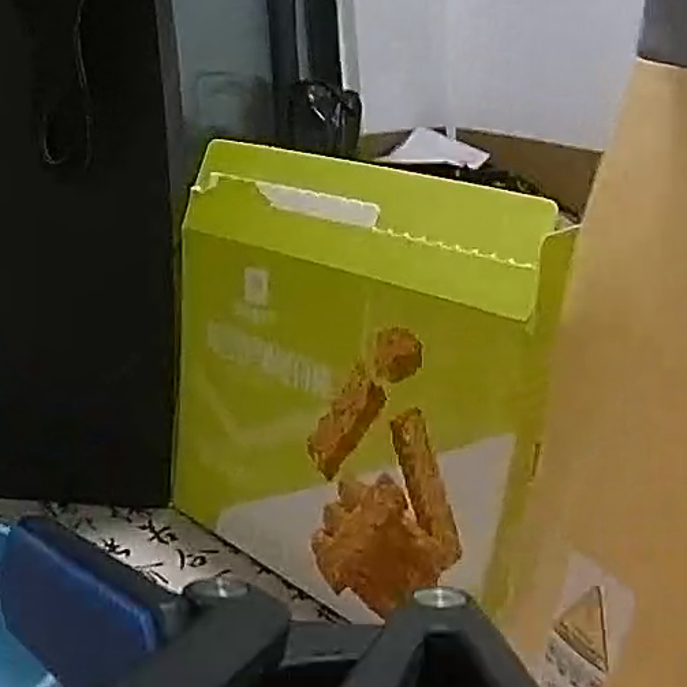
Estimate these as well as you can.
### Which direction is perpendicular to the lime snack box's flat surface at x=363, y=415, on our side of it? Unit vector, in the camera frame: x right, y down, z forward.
[-0.66, 0.17, -0.73]

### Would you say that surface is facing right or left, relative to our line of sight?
left

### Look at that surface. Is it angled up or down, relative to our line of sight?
down

